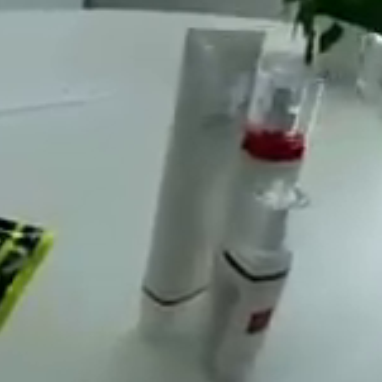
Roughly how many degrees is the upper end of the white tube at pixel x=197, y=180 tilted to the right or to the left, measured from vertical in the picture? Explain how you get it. Ends: upper x=231, y=24; lower x=162, y=336
Result: Right by 12 degrees
